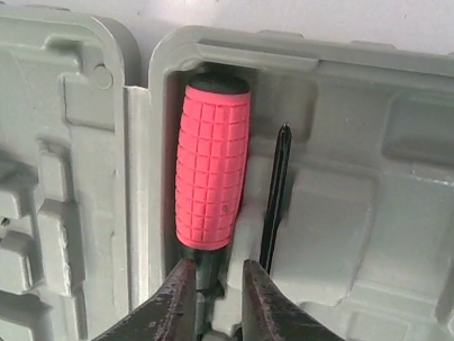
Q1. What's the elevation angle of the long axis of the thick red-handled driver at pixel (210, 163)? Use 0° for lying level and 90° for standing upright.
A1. 3°

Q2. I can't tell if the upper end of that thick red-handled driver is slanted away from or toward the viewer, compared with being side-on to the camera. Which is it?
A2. toward

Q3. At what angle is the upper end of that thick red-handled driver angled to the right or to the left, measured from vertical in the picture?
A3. 4° right

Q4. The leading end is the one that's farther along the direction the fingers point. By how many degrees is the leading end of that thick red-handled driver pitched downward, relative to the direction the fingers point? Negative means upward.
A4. -65

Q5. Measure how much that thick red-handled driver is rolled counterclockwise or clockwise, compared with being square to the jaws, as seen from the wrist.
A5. 4° CW

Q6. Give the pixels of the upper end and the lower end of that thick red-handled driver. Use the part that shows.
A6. (216, 73) and (205, 250)

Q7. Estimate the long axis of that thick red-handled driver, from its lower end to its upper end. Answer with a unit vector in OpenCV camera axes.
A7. (0.07, -0.94, -0.33)

